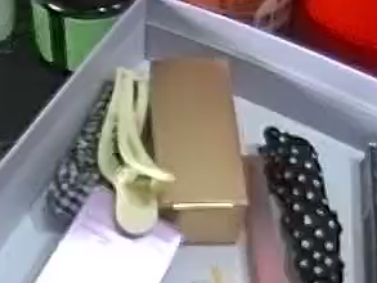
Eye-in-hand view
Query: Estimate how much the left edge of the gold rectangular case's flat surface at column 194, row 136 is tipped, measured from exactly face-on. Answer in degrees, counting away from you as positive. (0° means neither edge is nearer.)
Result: -5
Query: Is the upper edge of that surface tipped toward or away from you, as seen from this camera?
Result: Away.
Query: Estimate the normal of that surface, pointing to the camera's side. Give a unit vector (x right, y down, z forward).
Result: x=0.07, y=-0.62, z=-0.78
